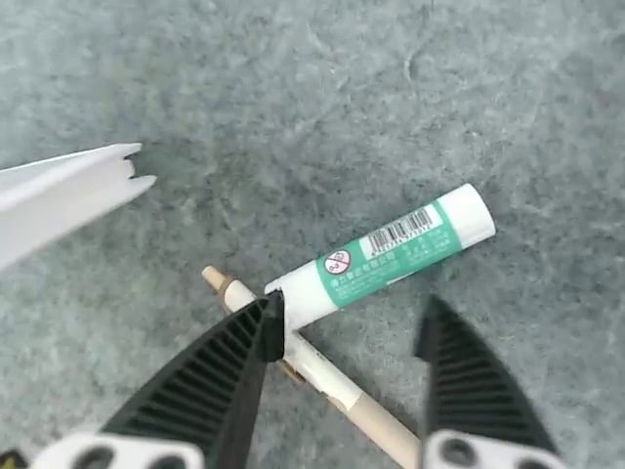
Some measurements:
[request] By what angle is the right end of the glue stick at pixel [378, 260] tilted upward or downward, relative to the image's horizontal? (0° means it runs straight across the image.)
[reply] up by 26°
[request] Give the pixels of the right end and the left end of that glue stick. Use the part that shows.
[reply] [486, 206] and [275, 311]
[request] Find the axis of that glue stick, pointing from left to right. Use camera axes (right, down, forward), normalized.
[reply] (0.87, -0.45, -0.20)
